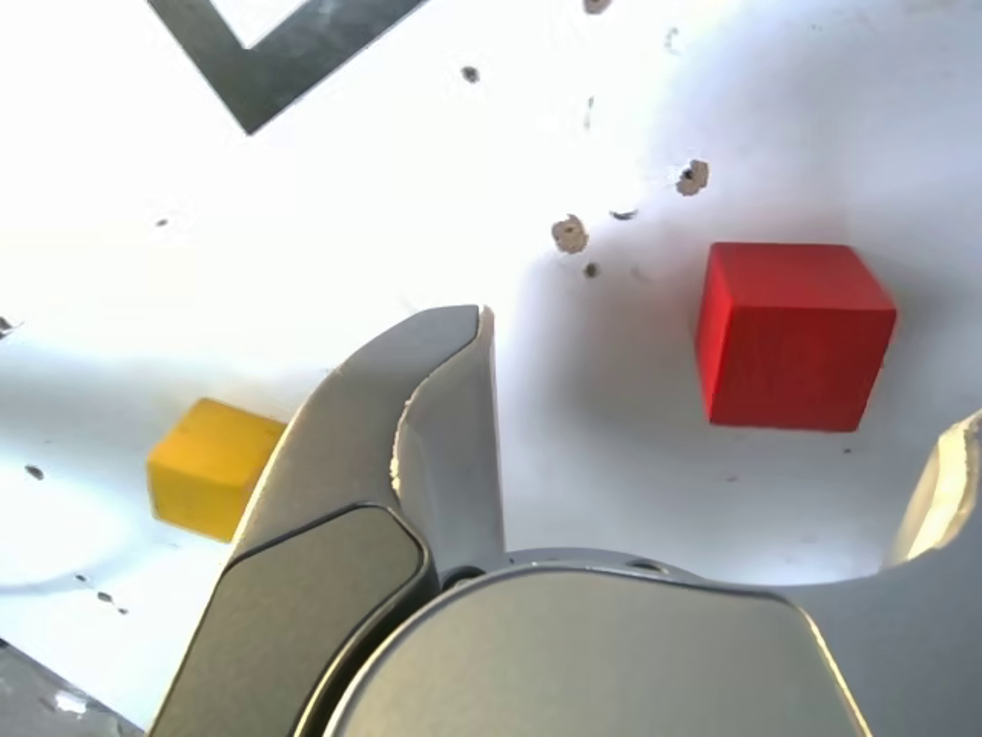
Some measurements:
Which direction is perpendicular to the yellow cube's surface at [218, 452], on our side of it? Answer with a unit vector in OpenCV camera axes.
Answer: x=0.20, y=-0.74, z=-0.64
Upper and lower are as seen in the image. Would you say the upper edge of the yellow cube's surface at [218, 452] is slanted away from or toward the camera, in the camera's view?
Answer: away from the camera
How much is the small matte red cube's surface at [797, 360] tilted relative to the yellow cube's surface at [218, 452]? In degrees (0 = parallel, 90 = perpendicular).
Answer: 86°
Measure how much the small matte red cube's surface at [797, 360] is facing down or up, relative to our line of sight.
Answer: down by 33°
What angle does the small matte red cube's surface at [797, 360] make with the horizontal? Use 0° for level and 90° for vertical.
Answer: 2°
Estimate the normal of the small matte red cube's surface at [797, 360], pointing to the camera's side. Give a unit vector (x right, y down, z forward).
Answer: x=-0.20, y=0.55, z=-0.81
